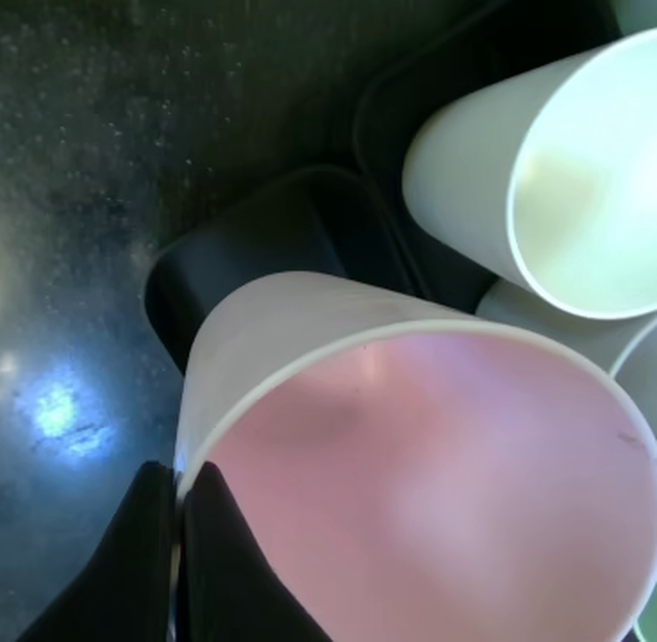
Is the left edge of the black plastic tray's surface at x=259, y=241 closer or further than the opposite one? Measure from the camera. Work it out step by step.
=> Normal (right, down, forward): x=0.39, y=0.22, z=-0.90
Result: closer
